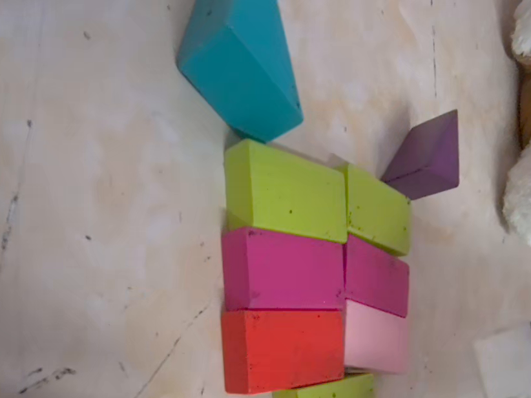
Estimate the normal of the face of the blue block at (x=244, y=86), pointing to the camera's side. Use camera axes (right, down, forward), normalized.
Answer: (-0.24, 0.78, -0.58)
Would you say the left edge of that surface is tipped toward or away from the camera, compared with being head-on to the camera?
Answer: away
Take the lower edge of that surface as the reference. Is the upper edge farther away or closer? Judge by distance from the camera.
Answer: closer
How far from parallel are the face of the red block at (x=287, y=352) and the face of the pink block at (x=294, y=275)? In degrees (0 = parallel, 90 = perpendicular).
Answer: 1°
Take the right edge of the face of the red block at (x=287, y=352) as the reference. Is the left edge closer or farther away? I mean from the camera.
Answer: closer
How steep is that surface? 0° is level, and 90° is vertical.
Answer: 2°
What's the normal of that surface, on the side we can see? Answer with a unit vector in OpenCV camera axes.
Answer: (0.68, -0.25, -0.69)
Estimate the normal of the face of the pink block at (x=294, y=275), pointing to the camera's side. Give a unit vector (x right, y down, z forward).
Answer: (0.69, -0.23, -0.68)
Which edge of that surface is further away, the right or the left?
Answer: right
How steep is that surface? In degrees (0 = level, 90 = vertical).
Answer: 1°
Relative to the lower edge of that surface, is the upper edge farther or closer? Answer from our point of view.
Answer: farther
